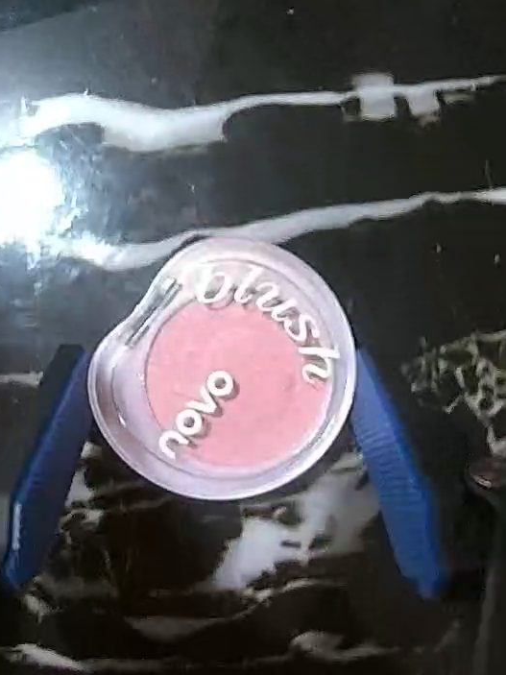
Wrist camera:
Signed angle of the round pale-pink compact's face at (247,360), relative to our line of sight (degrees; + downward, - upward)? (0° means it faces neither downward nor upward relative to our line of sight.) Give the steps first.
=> Normal (right, down, forward): [0.01, -0.05, -1.00]
Result: -1
